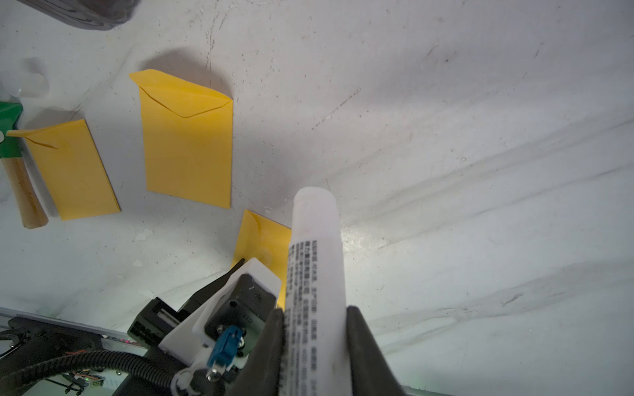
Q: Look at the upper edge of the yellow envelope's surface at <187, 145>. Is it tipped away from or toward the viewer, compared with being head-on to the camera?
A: toward
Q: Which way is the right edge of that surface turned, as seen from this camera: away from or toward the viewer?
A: toward
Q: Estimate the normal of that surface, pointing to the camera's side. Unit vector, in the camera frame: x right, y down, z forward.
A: [-0.18, 0.31, -0.93]
